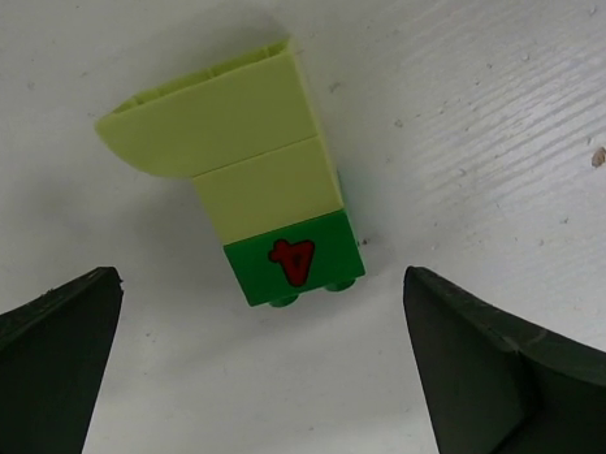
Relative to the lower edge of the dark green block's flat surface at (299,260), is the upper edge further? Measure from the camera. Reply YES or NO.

NO

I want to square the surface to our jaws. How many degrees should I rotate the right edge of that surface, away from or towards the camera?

0 degrees

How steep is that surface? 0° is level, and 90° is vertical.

3 degrees

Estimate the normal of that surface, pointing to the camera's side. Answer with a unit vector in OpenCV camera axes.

x=0.04, y=0.46, z=-0.89

